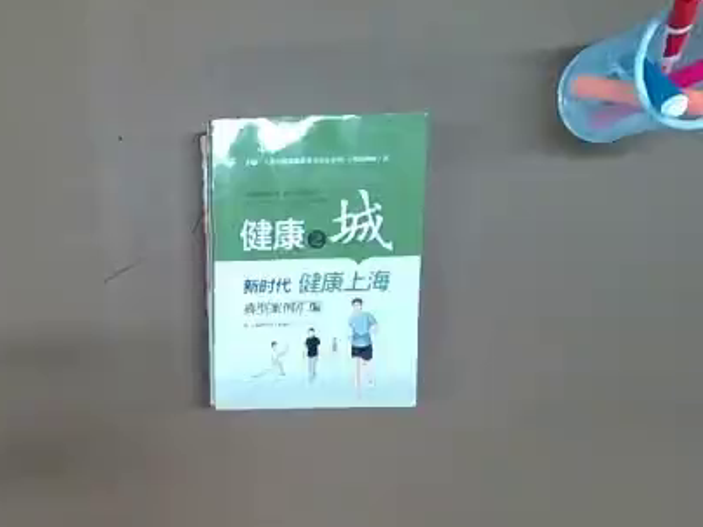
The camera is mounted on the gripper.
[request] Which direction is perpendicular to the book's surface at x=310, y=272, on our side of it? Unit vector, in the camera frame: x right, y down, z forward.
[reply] (0.26, 0.06, -0.96)
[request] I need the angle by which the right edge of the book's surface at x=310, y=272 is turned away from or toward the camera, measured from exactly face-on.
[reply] 12 degrees away
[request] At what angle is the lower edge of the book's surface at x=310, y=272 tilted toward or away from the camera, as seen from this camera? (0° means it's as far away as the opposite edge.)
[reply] 4 degrees away
